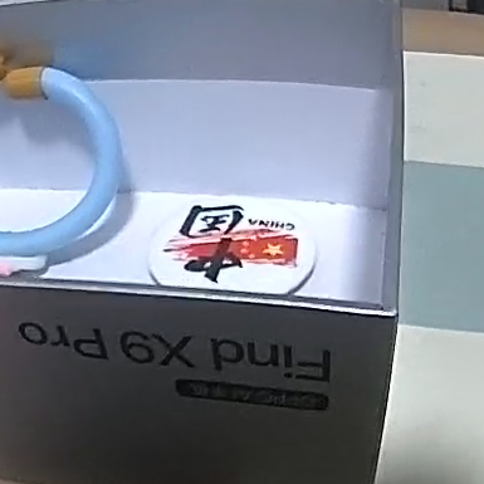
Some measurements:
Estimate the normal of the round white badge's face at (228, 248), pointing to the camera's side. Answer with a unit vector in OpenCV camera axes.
[-0.05, -0.78, -0.62]
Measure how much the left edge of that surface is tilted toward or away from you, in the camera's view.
5 degrees away from me
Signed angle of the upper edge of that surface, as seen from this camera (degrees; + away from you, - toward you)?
51
